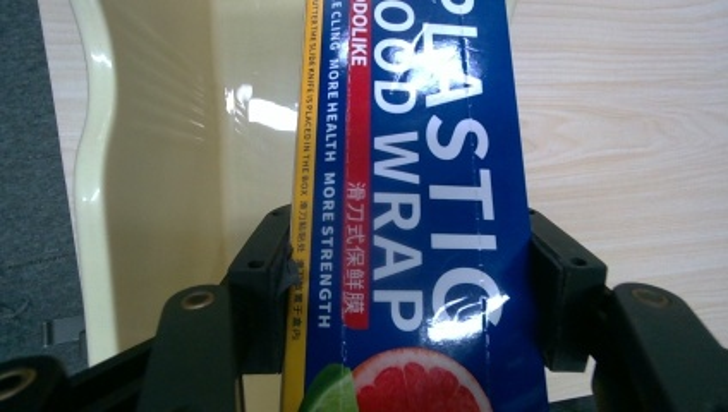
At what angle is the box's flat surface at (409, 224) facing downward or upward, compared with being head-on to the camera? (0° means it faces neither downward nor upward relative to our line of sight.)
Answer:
14 deg up
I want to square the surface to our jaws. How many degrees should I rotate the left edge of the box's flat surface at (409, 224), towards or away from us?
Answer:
turn it 3 deg away from us
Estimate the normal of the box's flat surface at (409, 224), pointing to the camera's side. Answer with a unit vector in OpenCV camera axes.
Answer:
[0.06, -0.28, -0.96]
